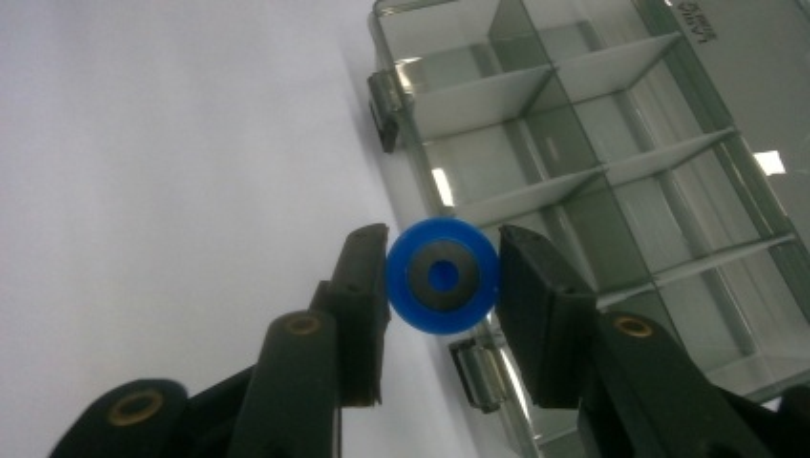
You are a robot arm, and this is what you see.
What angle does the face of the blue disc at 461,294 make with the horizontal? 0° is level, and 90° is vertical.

17°

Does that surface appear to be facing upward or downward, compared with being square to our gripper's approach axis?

up

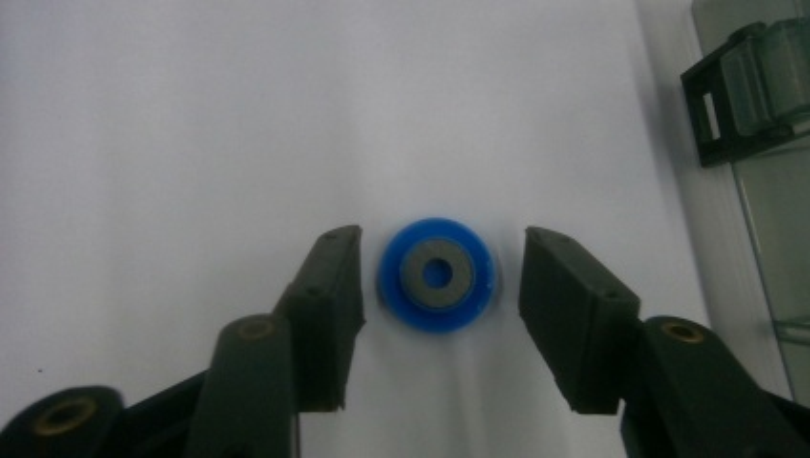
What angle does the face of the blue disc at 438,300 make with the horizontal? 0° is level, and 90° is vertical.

1°

